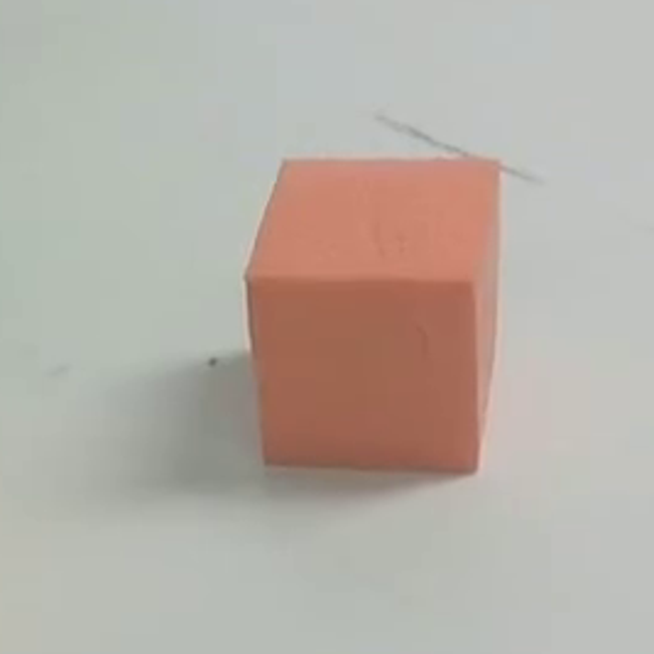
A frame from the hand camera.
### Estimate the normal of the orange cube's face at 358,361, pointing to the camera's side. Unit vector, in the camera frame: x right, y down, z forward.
(-0.15, 0.60, -0.78)

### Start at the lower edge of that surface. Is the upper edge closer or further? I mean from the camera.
closer

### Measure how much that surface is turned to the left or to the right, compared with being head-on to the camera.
left by 10°

